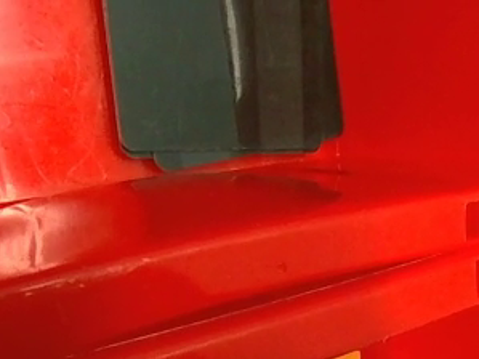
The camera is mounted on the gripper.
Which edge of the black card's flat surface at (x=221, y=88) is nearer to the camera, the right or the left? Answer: the left edge
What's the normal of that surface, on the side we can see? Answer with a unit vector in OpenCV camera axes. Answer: (0.42, 0.04, -0.91)
